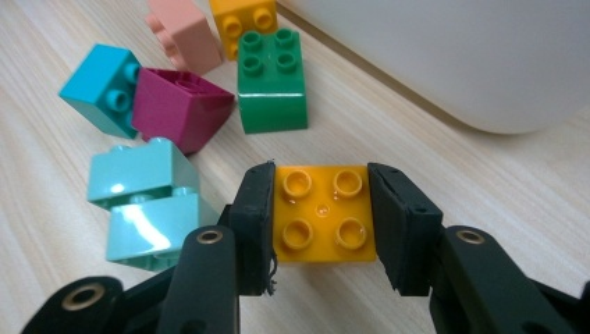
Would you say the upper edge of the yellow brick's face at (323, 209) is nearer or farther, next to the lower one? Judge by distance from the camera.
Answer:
Farther.
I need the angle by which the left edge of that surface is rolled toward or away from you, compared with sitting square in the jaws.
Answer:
Away from me by 2°.
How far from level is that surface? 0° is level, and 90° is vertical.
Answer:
5°.
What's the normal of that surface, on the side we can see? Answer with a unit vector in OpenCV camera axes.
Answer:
(-0.03, -0.35, -0.94)
